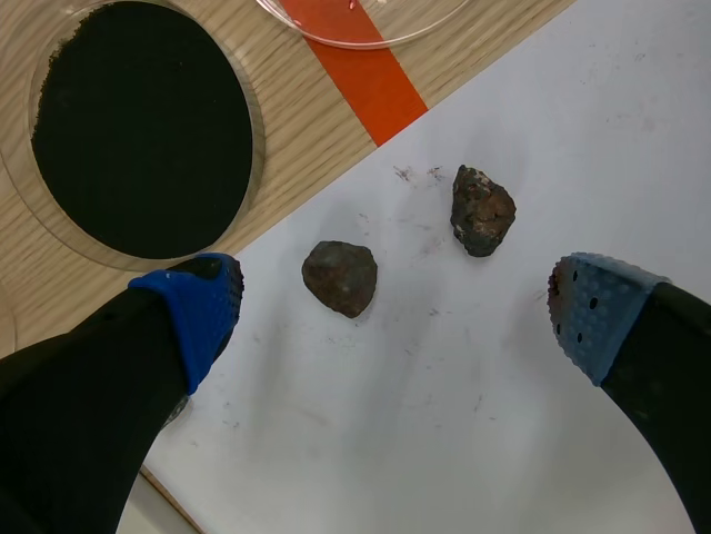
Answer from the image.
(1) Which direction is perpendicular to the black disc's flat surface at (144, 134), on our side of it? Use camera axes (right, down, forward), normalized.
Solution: [-0.14, 0.24, -0.96]
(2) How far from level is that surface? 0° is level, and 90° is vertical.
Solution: 2 degrees
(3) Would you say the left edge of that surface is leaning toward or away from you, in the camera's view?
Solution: away
